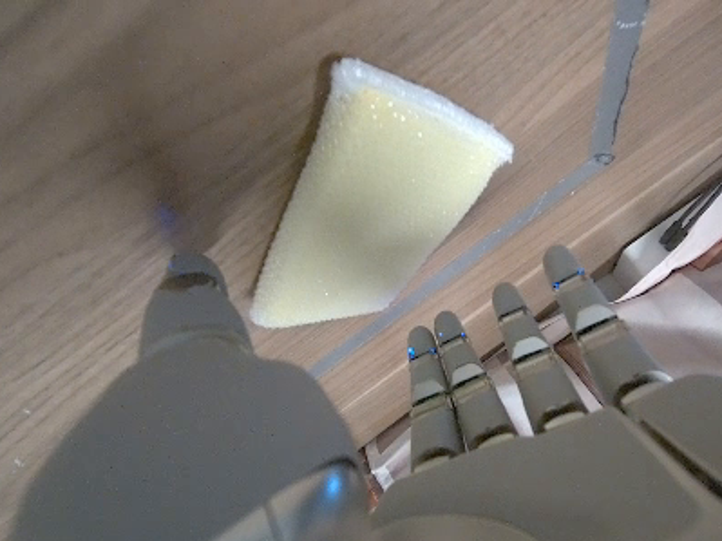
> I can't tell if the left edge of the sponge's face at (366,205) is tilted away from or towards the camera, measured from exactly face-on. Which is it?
towards
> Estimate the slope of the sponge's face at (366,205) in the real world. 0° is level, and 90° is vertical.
4 degrees
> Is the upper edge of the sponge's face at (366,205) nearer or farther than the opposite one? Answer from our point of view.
nearer
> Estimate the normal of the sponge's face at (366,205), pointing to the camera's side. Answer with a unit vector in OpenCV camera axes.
(0.37, 0.73, -0.57)
